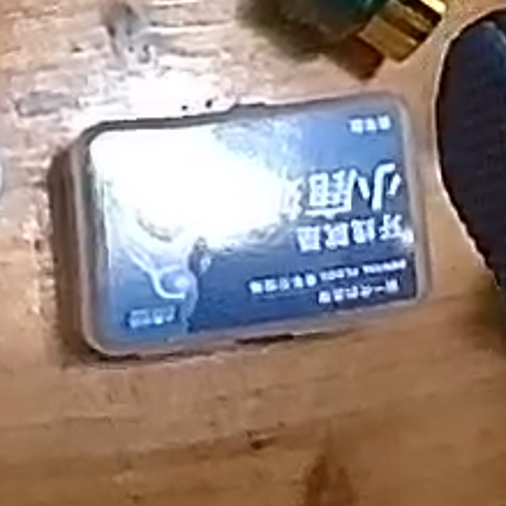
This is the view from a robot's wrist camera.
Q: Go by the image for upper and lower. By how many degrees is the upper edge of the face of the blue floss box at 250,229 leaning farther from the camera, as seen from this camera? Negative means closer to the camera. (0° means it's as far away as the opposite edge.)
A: 2
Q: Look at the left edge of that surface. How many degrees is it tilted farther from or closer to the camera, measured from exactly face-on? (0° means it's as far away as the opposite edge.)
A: closer by 14°
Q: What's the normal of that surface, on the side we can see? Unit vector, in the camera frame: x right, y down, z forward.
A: (0.25, -0.03, -0.97)
